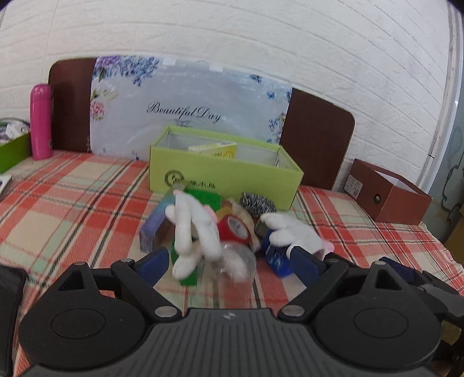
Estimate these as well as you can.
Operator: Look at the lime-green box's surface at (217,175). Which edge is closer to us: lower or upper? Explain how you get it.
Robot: Normal (right, down, forward): [0.06, 0.51, -0.86]
Result: Upper.
